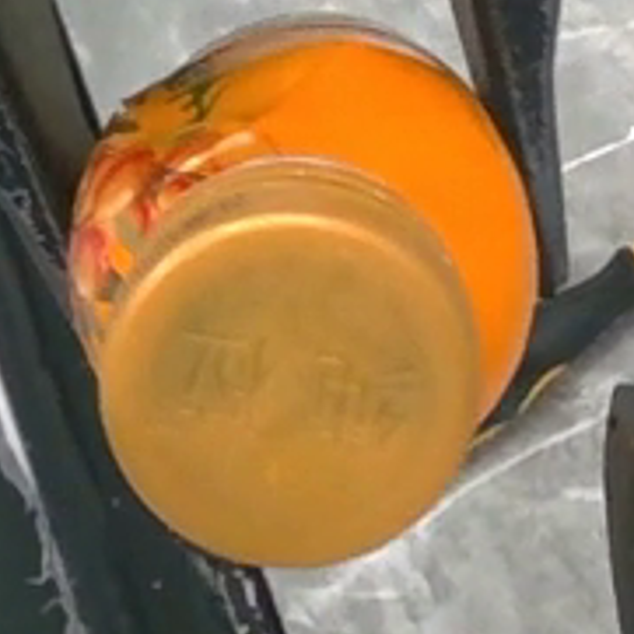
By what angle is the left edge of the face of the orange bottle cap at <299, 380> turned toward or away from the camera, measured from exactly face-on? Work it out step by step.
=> Normal (right, down, forward): [-0.03, 0.27, -0.96]
Result: Away by 2 deg
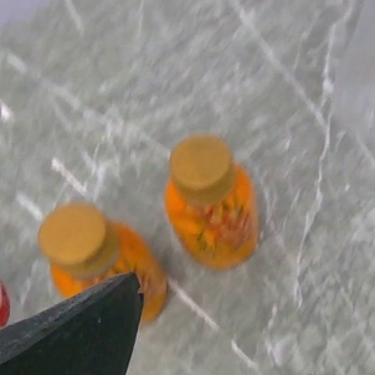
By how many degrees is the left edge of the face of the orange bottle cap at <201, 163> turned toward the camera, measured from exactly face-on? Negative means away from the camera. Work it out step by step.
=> Normal (right, down, forward): [-0.20, -0.47, -0.86]
Result: -12
